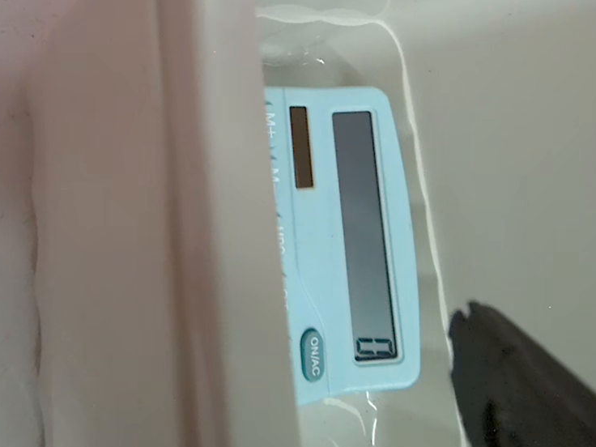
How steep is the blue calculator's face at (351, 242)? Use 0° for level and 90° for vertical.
6 deg
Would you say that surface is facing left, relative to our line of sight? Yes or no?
no
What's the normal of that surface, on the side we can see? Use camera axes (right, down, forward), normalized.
[0.64, 0.05, -0.77]
